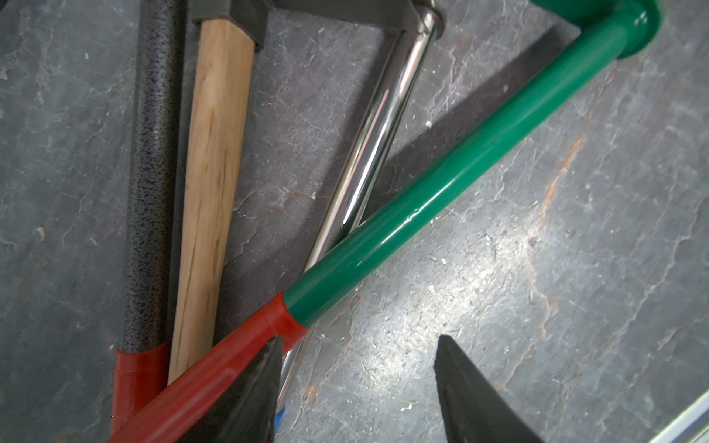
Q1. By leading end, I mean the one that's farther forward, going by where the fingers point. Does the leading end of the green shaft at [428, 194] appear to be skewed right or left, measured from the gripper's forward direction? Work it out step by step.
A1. Ends: right [643, 9]; left [290, 313]
Axis, left to right (right, down, forward): (0.78, -0.62, 0.03)
Fingers: (0.01, -0.47, 0.88)
Result: Right.

